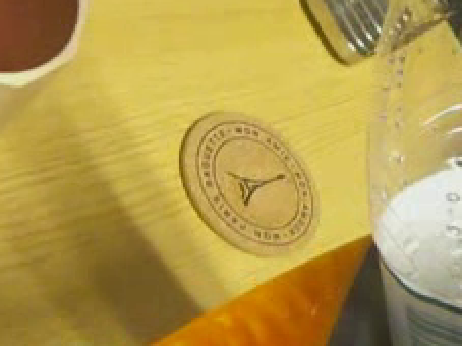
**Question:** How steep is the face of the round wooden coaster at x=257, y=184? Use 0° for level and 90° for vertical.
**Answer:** 2°

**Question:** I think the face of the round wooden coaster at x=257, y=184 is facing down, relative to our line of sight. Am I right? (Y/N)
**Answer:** N

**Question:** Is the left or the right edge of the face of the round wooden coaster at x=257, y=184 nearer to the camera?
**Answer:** Left

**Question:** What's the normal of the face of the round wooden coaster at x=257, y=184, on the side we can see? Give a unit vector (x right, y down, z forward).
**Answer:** (0.50, -0.45, -0.74)

